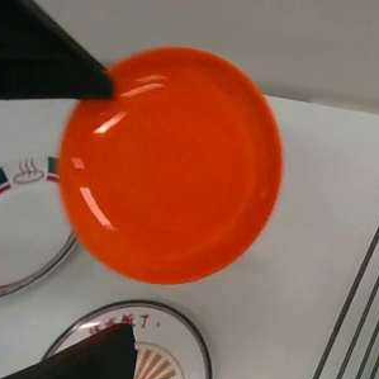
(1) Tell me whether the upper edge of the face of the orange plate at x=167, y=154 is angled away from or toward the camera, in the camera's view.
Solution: Away.
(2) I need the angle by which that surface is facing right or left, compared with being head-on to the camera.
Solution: Left by 26°.
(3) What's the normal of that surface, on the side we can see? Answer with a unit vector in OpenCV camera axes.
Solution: x=-0.39, y=-0.26, z=-0.89
